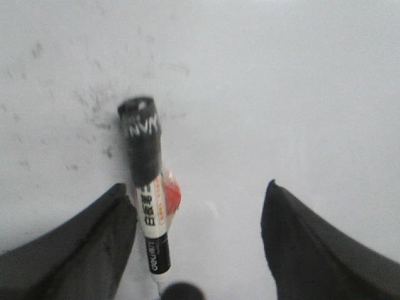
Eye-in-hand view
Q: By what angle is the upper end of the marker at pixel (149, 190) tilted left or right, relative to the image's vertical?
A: 8° left.
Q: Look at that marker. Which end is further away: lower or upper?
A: Lower.
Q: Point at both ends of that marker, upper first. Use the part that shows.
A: (136, 97) and (164, 293)
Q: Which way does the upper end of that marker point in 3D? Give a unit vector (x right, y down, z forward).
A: [-0.06, -0.89, -0.45]
